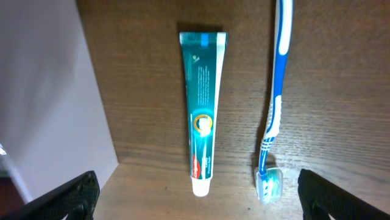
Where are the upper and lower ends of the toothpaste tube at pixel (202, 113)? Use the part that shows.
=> (203, 32) and (201, 196)
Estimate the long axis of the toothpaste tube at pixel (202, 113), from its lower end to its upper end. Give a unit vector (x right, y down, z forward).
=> x=0.00, y=-0.96, z=-0.29
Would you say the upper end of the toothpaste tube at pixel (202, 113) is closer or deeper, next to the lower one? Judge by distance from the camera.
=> Closer.
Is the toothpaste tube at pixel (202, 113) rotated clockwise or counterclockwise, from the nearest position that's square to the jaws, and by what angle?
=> 0 deg.
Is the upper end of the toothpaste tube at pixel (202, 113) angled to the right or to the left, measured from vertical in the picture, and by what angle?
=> 1 deg right.
